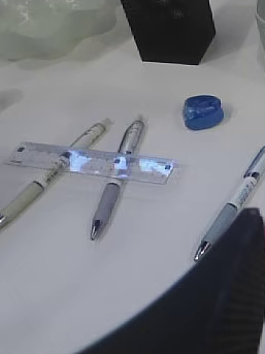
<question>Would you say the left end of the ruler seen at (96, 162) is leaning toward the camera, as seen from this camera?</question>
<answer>No.</answer>
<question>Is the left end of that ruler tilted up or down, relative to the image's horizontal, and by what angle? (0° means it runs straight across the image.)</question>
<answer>Up by 8°.</answer>
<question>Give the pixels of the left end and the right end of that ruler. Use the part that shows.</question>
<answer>(8, 150) and (174, 173)</answer>
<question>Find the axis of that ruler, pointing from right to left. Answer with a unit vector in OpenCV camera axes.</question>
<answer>(-0.85, -0.15, 0.50)</answer>
